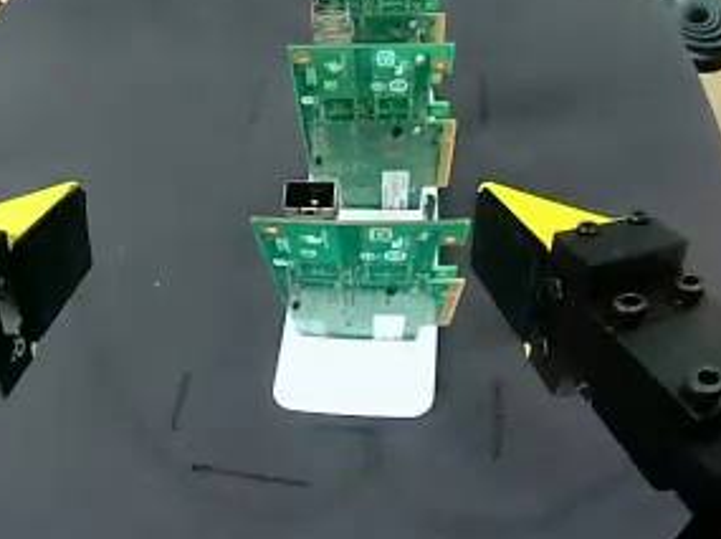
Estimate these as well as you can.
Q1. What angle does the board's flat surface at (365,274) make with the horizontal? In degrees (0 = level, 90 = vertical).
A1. 90 deg

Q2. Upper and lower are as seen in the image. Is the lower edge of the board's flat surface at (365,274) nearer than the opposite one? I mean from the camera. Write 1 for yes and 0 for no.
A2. 0

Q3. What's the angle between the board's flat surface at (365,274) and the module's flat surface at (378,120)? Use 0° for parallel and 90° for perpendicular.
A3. 2 deg

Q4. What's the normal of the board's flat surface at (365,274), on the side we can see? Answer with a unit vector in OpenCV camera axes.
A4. [-0.08, 0.91, -0.41]

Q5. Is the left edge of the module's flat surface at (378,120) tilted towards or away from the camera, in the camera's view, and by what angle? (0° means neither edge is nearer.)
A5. 7 deg away from the camera

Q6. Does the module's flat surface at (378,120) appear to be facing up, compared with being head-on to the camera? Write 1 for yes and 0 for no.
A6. 0

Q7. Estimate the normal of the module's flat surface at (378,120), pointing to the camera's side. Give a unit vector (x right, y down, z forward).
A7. [-0.11, 0.91, -0.41]

